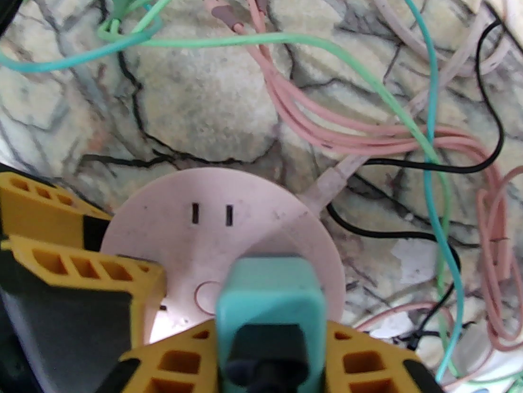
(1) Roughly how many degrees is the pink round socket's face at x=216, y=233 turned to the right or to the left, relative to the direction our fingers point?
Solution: 0 degrees
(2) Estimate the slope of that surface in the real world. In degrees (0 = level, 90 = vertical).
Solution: 1 degree
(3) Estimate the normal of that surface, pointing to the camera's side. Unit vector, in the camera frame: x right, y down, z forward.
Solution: x=-0.04, y=0.06, z=-1.00
